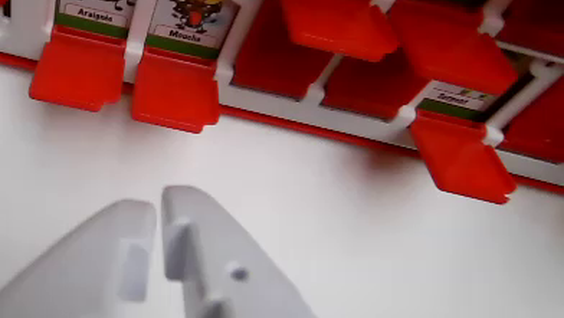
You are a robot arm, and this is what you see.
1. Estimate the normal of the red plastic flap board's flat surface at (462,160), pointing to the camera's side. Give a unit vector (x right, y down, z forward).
[0.35, -0.70, -0.62]
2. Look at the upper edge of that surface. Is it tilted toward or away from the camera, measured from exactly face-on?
away from the camera
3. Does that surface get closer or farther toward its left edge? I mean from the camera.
closer
